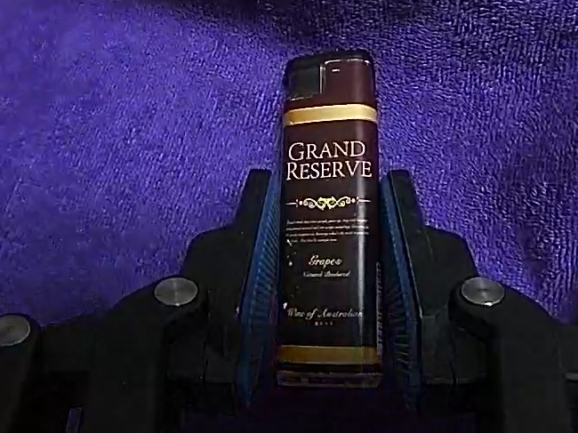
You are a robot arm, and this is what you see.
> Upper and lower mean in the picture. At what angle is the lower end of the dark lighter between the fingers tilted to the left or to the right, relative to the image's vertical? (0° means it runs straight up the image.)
1 degree to the left
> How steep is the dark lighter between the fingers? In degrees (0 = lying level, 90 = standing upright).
1 degree
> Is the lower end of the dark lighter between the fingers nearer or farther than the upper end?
nearer
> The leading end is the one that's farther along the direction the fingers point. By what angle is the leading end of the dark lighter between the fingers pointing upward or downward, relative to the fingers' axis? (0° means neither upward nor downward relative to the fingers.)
45 degrees upward
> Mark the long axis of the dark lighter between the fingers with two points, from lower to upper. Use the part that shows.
(325, 388) and (331, 50)
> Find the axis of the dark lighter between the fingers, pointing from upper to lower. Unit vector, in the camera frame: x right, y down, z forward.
[-0.04, 0.97, -0.23]
